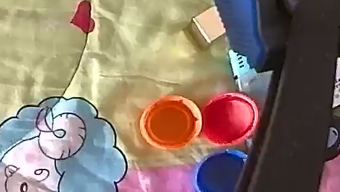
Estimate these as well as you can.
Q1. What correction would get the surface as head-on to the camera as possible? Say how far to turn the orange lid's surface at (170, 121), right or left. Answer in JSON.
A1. {"turn": "left", "degrees": 13}

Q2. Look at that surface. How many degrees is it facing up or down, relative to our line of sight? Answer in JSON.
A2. {"direction": "none", "degrees": 0}

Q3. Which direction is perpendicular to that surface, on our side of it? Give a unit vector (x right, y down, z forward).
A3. (0.22, -0.07, -0.97)

